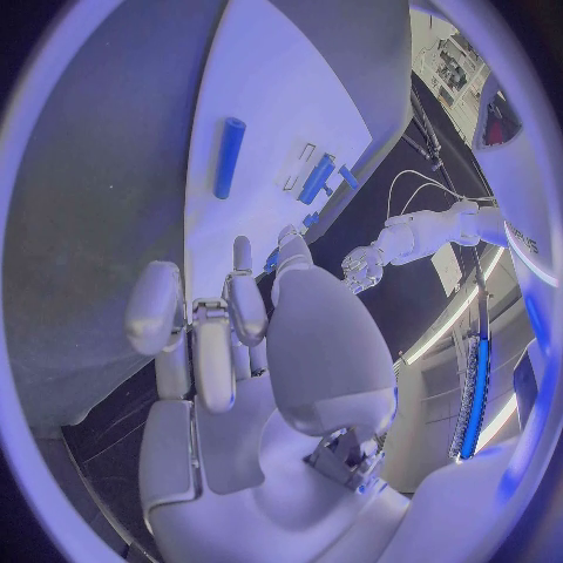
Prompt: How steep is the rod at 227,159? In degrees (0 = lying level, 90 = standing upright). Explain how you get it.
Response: Ends: upper 236,118; lower 219,199
Axis, lower to upper (right, down, forward): [0.43, -0.49, -0.76]
Up: [0.63, 0.77, -0.10]
Result: 1°

